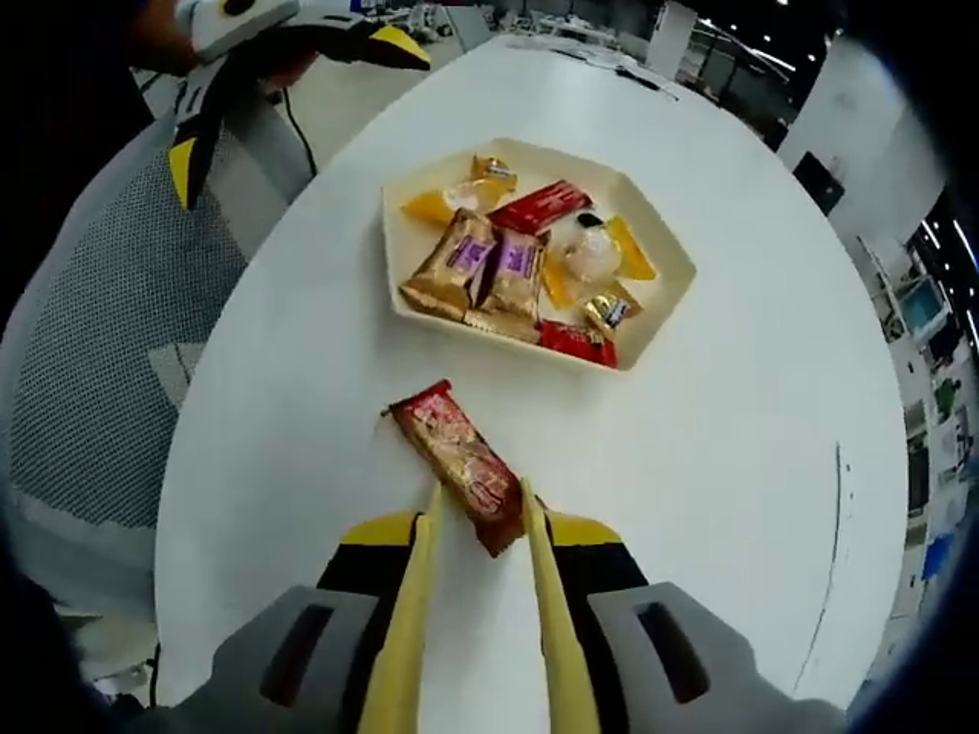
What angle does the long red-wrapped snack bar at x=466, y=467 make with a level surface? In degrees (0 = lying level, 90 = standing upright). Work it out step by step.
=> Ends: lower x=519, y=540; upper x=415, y=390
Axis, upper to lower (right, down, forward): (0.57, 0.77, -0.27)
Up: (0.09, -0.40, -0.91)
Result: 1°
